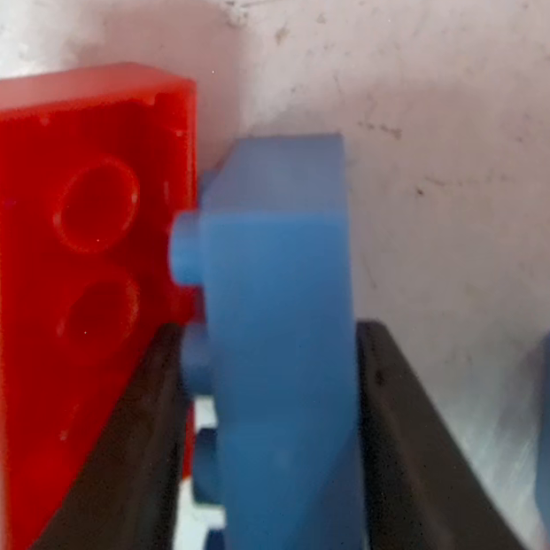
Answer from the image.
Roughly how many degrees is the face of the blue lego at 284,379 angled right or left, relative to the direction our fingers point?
Left by 6°.
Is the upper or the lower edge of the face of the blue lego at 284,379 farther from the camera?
The lower edge.
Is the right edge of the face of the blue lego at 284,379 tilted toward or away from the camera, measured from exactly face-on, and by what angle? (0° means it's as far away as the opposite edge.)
Toward the camera by 4°.
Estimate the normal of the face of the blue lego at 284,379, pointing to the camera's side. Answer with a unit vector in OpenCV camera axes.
x=-0.07, y=0.47, z=-0.88
